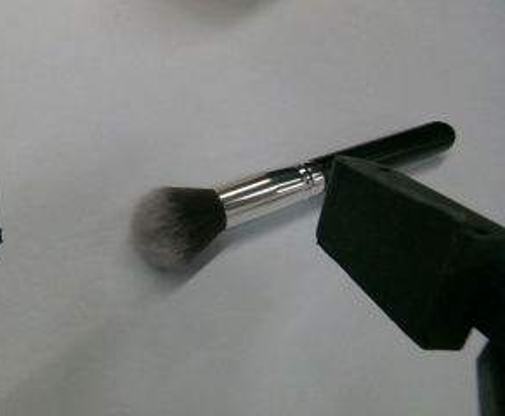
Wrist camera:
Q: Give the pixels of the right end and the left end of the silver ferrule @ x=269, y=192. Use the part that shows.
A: x=324, y=175 and x=219, y=207
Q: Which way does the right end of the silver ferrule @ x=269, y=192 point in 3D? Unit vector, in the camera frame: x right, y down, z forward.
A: x=0.82, y=-0.26, z=0.50
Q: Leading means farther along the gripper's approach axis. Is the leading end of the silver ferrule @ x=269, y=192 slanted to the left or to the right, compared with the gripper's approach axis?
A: Right
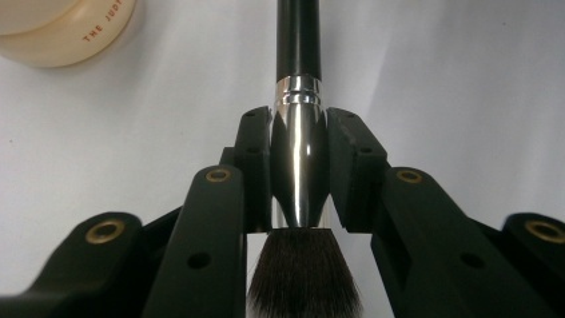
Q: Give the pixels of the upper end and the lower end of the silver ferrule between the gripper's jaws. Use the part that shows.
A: x=296, y=76 and x=302, y=227
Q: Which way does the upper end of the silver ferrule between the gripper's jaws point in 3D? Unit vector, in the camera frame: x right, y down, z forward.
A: x=-0.03, y=-0.97, z=0.26
